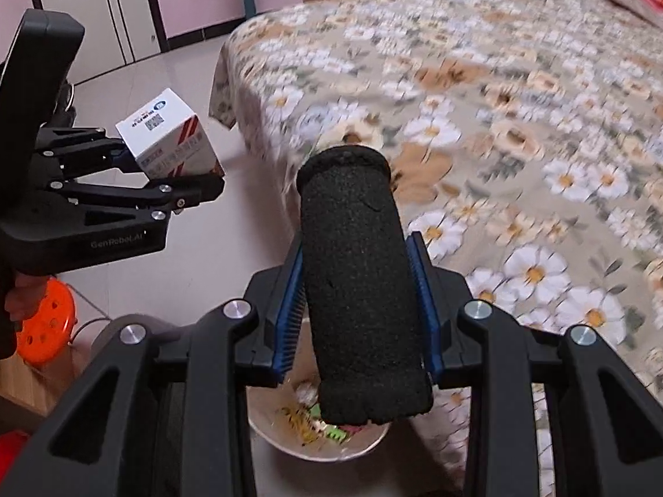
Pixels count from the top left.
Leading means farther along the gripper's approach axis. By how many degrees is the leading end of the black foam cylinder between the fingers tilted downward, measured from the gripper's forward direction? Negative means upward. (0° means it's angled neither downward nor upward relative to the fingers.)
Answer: -34
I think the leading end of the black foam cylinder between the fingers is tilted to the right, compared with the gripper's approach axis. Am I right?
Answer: No.
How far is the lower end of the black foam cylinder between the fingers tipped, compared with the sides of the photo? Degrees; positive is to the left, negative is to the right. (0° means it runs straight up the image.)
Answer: -8
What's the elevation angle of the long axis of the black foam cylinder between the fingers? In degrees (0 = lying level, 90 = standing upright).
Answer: 9 deg.
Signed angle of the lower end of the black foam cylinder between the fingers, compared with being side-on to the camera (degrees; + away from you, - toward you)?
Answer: -23
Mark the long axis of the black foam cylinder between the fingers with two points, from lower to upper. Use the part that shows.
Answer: (377, 424) and (339, 146)
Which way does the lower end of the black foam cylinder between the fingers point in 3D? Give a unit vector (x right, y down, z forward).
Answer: x=0.08, y=0.89, z=-0.44
